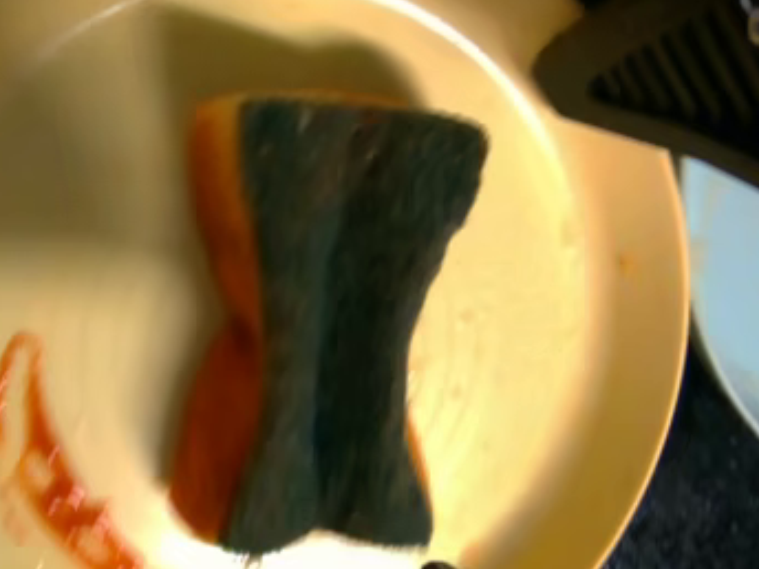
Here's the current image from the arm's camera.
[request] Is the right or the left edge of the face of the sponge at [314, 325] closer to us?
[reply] The left edge.
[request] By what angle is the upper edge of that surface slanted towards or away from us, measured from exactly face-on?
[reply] Towards us by 14°.
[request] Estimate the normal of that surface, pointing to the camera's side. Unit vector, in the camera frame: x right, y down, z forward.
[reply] (0.35, 0.18, -0.92)
